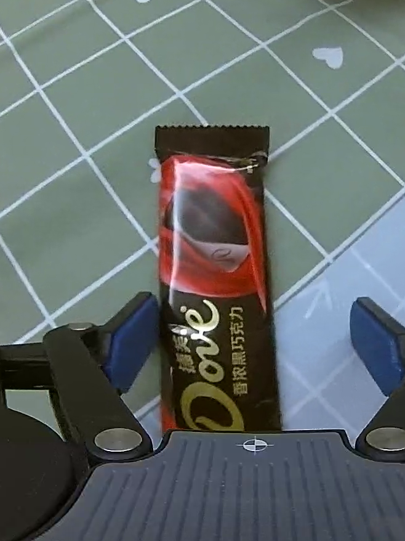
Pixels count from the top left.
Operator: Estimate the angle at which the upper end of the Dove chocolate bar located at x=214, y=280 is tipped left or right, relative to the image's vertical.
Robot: 3° left
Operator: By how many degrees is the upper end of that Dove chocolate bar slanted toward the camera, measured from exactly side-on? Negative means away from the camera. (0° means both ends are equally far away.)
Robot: -15
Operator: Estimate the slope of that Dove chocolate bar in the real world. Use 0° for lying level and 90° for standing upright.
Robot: 0°
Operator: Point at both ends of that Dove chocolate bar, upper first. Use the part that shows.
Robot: x=207, y=125 and x=224, y=434
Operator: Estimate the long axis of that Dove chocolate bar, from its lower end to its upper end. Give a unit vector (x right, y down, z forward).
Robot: [-0.04, -0.97, 0.26]
